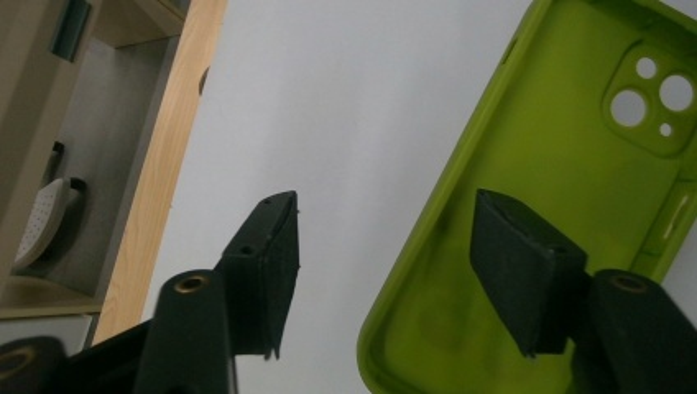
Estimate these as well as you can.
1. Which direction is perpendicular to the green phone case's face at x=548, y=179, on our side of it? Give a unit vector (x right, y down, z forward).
x=-0.01, y=0.02, z=-1.00
